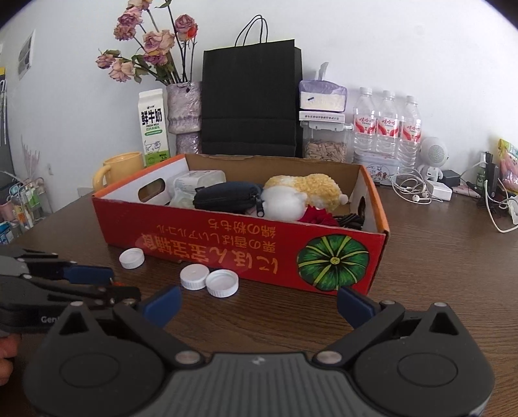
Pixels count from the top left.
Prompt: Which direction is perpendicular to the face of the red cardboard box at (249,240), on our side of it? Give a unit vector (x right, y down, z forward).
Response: x=-0.30, y=0.44, z=-0.85

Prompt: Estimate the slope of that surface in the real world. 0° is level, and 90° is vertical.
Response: 88 deg

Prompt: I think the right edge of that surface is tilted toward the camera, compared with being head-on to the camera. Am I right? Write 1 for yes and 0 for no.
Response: 1

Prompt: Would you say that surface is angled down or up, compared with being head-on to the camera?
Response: down

